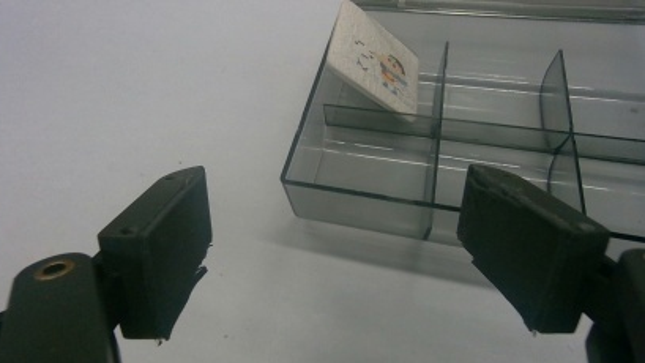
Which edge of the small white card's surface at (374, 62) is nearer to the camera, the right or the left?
Left.
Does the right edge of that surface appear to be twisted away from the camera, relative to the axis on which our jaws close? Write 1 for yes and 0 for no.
1
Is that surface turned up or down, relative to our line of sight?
Up.
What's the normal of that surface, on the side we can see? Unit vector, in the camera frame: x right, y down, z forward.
[0.55, -0.36, -0.75]
